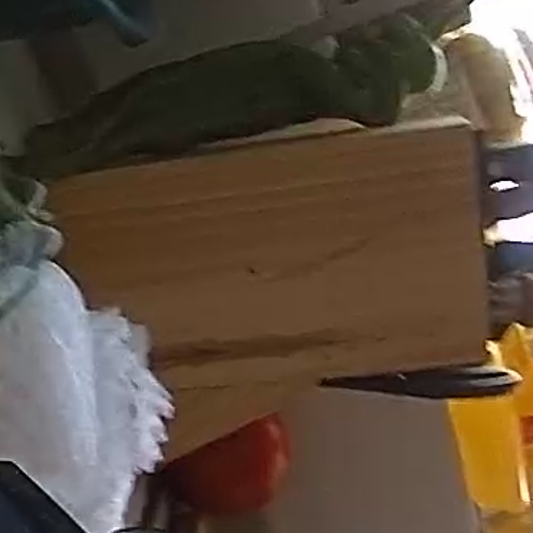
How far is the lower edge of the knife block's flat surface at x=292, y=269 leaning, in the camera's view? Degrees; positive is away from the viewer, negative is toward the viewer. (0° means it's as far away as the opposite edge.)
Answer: 10
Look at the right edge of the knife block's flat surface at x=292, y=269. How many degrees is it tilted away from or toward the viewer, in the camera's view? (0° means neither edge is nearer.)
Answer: 3 degrees toward the viewer
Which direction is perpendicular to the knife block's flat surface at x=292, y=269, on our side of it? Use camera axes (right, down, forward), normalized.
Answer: (-0.08, 0.18, -0.98)
